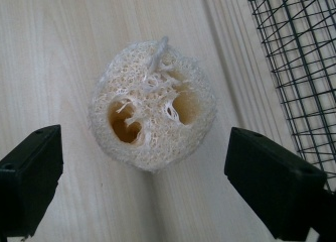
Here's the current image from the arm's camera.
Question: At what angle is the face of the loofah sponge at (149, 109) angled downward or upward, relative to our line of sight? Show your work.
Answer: Normal (right, down, forward): [0.18, -0.01, -0.98]
Result: up by 3 degrees

